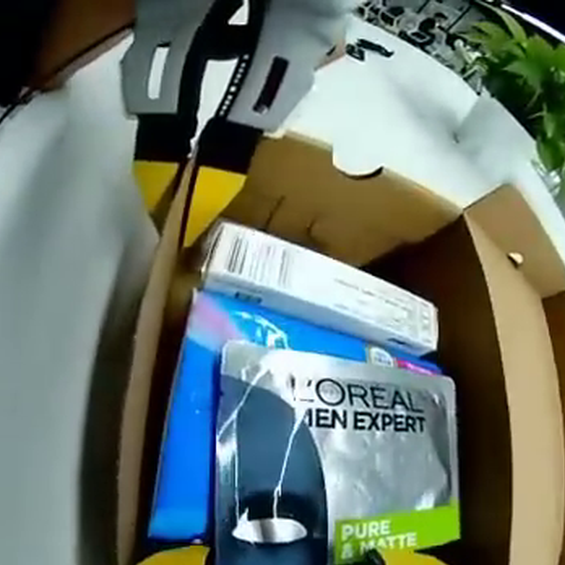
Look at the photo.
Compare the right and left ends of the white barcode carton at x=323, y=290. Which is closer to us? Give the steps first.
Ends: right x=440, y=337; left x=202, y=253
Axis, left to right (right, down, forward): [0.93, 0.30, 0.22]
Result: The left end

